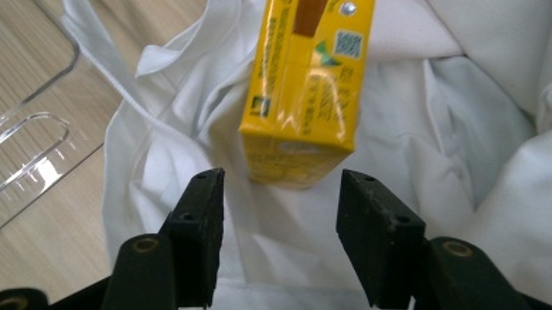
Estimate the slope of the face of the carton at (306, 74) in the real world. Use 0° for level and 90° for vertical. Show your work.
Normal (right, down, forward): [0.05, -0.22, -0.98]
Up: [0.04, -0.24, -0.97]
Result: 2 deg
